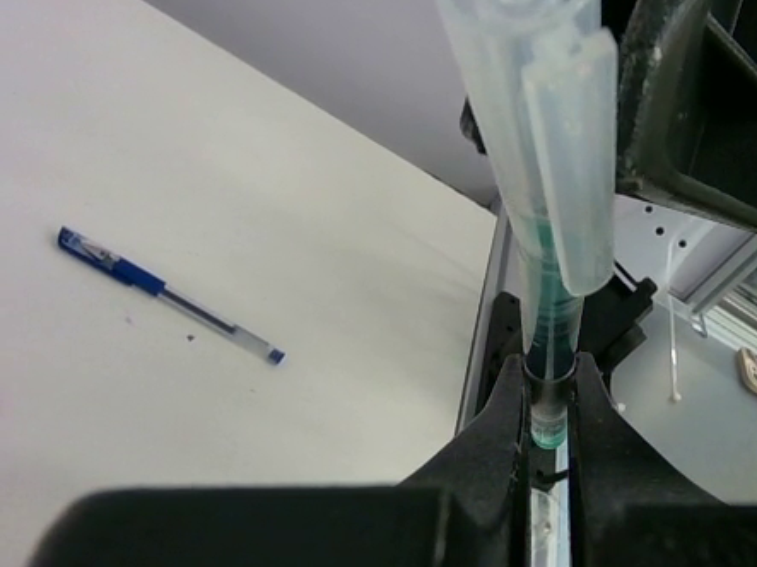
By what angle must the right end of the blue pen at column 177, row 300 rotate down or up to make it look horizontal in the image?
Turn it 29 degrees up
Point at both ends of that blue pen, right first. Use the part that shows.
column 282, row 359 and column 57, row 233
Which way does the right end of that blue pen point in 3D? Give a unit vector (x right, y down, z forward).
[0.83, 0.54, 0.13]
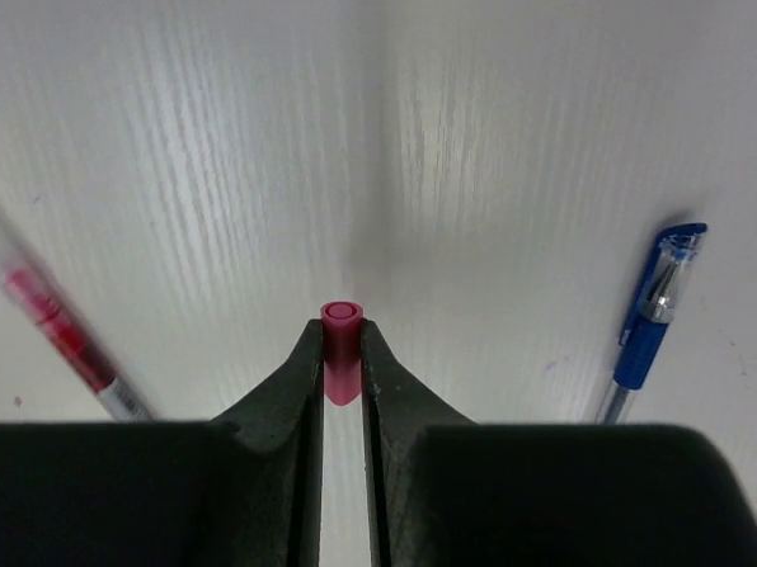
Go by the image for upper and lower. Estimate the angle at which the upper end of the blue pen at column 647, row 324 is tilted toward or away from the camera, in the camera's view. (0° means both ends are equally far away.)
29 degrees toward the camera
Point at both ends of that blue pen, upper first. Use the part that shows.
column 687, row 219 and column 608, row 426
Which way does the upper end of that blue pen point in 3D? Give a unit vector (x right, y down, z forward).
[0.06, -0.87, -0.50]
